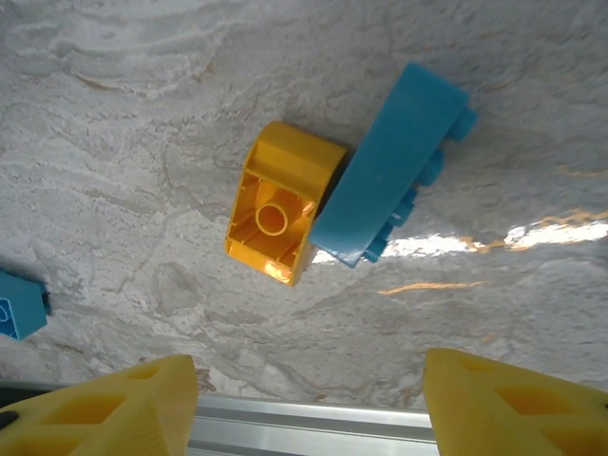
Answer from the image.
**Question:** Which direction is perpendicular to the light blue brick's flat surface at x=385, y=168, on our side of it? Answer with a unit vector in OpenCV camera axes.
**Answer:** (-0.34, 0.33, -0.88)

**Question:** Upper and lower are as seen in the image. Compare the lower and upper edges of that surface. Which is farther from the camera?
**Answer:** The lower edge

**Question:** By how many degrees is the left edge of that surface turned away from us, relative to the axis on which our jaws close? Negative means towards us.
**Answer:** 20

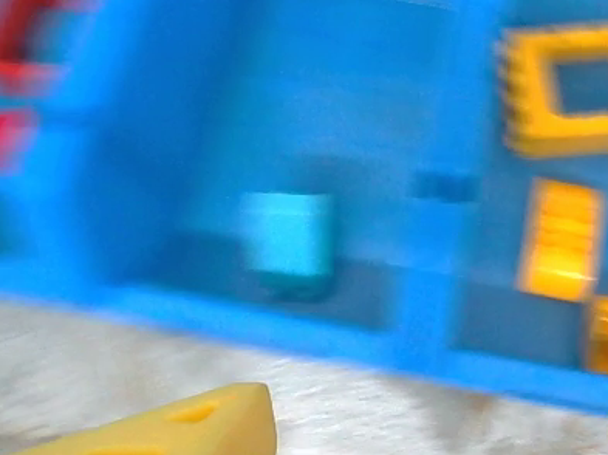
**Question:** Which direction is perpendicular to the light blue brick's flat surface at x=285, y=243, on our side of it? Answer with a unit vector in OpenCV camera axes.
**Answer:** (-0.21, 0.50, -0.84)

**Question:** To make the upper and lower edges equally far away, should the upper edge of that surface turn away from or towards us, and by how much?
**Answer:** Turn it 33° away from us

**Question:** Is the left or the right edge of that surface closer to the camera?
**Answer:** The right edge

